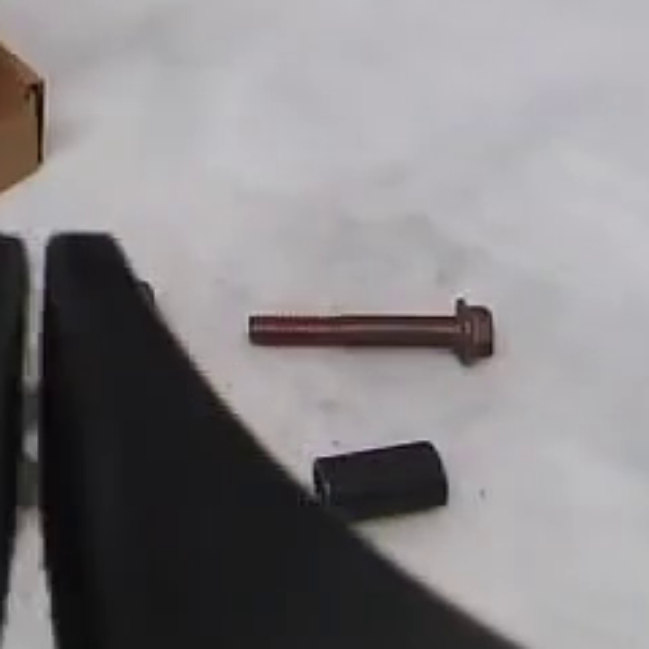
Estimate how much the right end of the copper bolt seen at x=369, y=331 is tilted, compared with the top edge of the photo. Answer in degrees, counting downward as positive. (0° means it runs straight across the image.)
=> 1
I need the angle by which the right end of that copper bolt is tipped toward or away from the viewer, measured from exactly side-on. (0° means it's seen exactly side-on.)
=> Away from the viewer by 2°.
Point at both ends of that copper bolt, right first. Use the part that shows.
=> x=494, y=333 and x=249, y=330
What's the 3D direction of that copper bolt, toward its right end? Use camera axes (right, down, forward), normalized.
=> (1.00, -0.02, 0.00)
